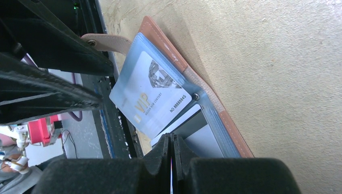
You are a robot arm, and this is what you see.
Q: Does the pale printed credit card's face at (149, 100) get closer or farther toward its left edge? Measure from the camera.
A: Farther.
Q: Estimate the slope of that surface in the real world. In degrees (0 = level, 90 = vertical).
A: 21 deg.
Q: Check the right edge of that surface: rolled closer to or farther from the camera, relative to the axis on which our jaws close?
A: Closer to the camera.
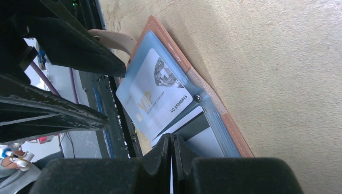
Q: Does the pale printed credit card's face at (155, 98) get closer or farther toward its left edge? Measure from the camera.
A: Farther.
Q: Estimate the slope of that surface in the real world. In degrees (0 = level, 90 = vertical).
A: 12 deg.
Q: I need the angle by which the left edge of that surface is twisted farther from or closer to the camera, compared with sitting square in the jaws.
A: 41 deg farther from the camera.
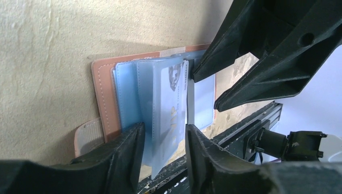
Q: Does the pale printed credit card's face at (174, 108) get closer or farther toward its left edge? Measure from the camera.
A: Closer.
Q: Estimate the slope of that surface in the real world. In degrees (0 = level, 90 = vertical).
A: 15 deg.
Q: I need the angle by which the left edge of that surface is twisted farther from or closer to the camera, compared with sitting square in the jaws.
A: 62 deg closer to the camera.
